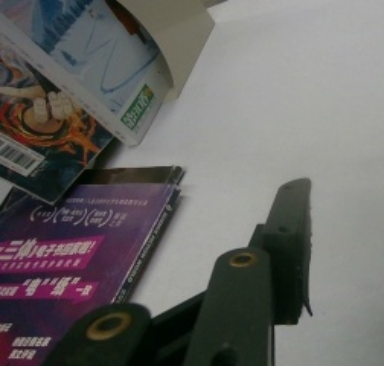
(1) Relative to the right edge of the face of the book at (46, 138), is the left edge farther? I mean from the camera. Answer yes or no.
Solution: No.
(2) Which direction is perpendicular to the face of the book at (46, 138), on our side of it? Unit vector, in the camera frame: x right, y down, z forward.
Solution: [0.54, 0.16, -0.83]
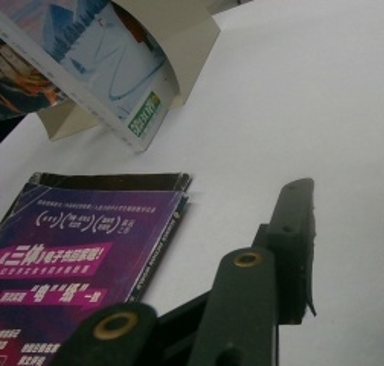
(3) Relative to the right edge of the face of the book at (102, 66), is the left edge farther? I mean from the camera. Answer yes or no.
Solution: No.
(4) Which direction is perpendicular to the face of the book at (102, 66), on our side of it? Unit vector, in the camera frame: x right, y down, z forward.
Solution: [0.73, -0.02, -0.68]
